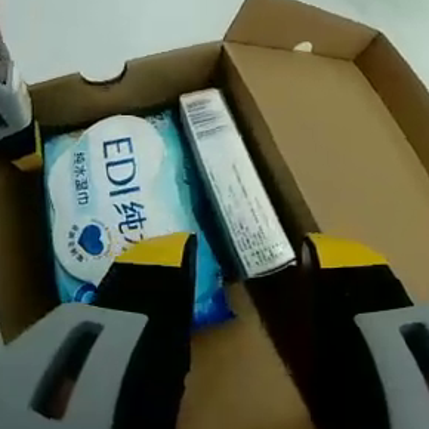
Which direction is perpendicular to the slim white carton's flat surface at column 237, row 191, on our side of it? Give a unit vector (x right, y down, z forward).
(0.01, -0.26, -0.97)

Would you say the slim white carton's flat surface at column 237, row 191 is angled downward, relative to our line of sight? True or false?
false

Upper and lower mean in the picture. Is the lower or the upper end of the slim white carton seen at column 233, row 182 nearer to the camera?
lower

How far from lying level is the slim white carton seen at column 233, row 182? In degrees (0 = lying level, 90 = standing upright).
0 degrees

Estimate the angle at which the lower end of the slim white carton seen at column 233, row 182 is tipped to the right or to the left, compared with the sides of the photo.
24 degrees right

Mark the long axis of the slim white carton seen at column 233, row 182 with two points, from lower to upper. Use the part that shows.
column 274, row 273 and column 193, row 90

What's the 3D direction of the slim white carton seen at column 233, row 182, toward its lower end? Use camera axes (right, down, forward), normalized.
(0.36, 0.90, -0.23)

